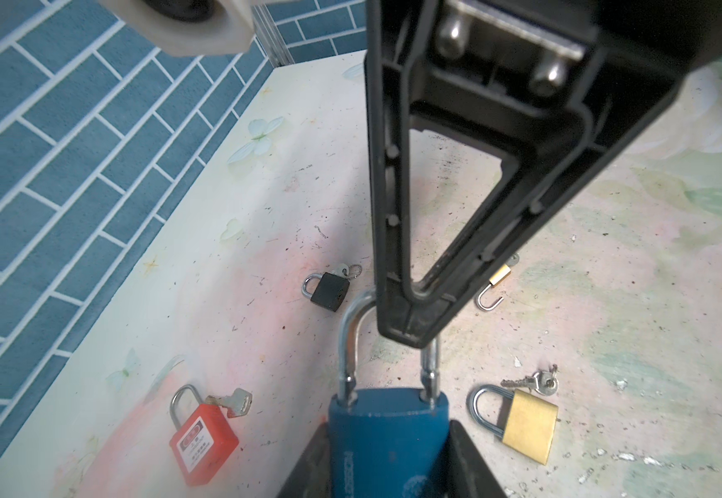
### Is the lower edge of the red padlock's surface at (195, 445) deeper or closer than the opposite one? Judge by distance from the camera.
Closer.

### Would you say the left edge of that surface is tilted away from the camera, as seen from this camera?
Yep.

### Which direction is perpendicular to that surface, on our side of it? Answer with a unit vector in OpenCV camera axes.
(-0.36, -0.54, -0.76)

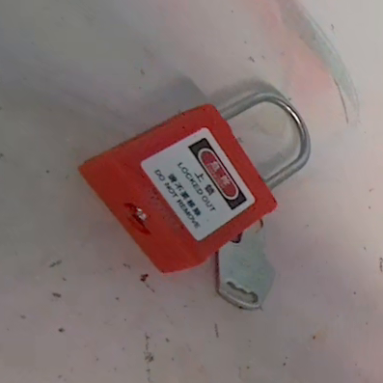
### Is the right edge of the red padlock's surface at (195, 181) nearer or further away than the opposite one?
Further away.

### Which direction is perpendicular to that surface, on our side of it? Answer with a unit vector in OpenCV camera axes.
(0.53, -0.23, -0.82)

